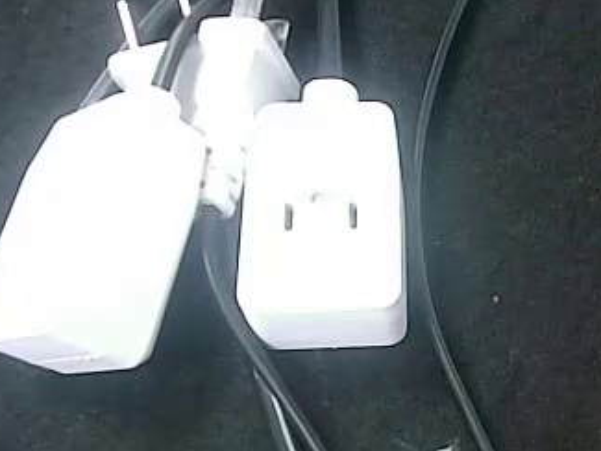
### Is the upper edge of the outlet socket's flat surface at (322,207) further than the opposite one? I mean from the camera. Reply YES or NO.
YES

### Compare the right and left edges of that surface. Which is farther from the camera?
Left.

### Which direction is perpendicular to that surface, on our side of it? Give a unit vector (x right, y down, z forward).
(-0.18, -0.53, -0.83)

